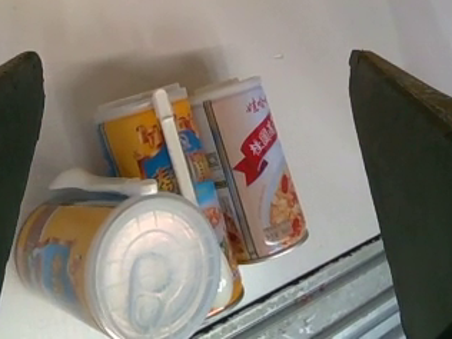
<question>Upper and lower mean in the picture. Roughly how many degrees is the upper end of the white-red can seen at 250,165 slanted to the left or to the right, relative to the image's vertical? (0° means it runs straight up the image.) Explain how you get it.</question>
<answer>Ends: upper 223,82; lower 278,254
Result: left by 18°</answer>
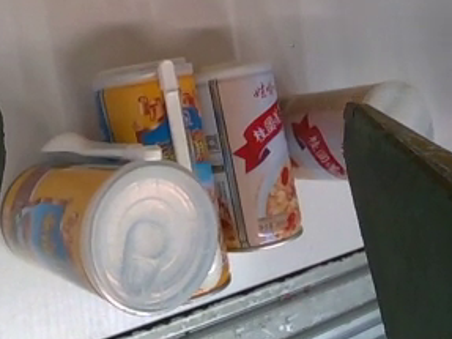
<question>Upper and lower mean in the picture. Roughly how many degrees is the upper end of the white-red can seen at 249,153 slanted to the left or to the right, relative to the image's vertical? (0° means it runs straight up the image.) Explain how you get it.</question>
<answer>Ends: upper 231,63; lower 268,247
Result: left by 11°</answer>
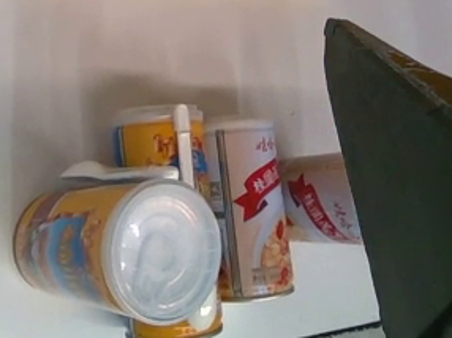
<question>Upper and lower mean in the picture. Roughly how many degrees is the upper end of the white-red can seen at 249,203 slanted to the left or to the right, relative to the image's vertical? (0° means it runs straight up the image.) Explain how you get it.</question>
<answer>Ends: upper 237,116; lower 263,299
Result: left by 8°</answer>
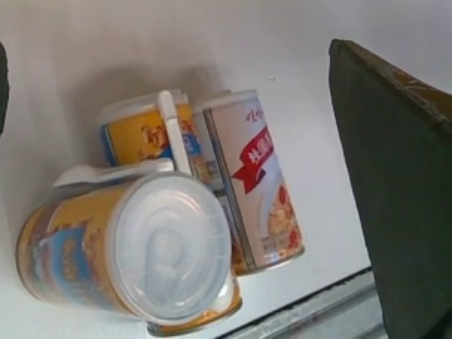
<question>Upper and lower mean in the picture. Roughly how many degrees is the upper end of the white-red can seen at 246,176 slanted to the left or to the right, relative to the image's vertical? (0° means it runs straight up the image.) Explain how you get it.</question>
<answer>Ends: upper 222,92; lower 273,267
Result: left by 16°</answer>
